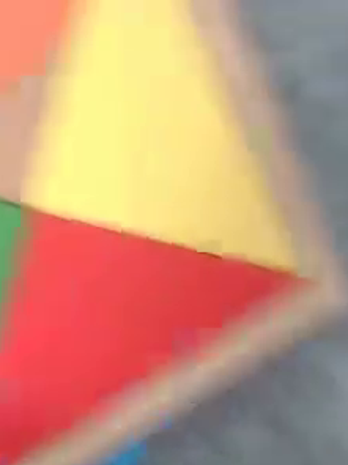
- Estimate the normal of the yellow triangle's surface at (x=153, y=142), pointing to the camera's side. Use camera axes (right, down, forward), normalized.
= [0.45, -0.05, -0.89]
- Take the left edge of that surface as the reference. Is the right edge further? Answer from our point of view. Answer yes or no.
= Yes.
